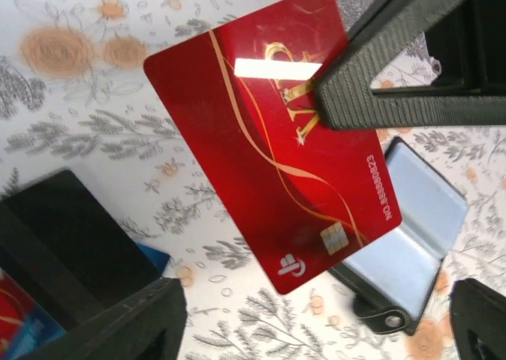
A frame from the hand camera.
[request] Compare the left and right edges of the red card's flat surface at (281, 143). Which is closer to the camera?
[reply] the left edge
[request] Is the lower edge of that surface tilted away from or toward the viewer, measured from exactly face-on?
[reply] away from the viewer
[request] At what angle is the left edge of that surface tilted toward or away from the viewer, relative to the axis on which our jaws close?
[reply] toward the viewer by 20°
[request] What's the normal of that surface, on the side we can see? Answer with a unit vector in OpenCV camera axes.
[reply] x=0.16, y=0.25, z=-0.96
